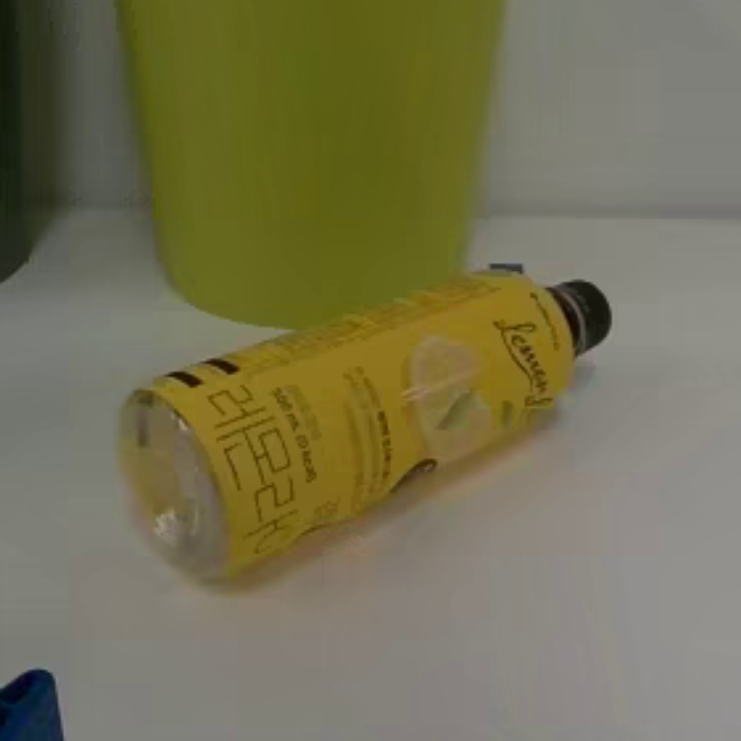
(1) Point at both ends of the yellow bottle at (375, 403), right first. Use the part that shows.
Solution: (606, 301) and (138, 507)
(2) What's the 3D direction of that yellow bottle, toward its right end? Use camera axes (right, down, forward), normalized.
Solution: (0.75, -0.31, 0.59)
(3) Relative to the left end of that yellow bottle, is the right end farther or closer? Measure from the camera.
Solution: farther
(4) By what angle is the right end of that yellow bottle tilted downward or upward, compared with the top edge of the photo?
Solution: 24° up
